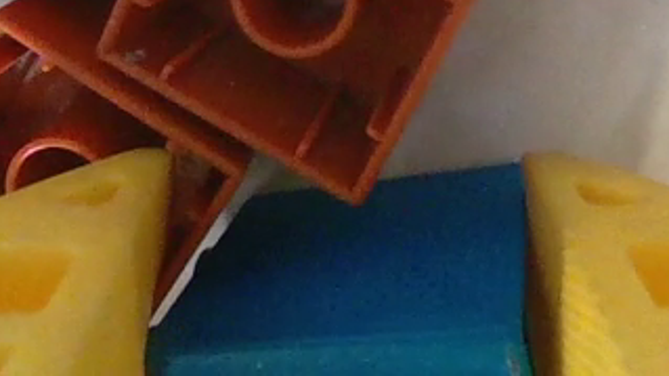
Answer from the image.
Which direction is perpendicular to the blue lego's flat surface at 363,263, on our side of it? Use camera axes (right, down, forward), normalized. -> x=-0.15, y=-0.89, z=-0.43
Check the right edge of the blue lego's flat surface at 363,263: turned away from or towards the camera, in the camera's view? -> towards the camera
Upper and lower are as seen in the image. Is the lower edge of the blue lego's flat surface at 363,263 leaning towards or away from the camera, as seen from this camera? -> towards the camera
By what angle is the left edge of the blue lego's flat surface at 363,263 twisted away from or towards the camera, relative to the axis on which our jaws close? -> away from the camera by 9 deg
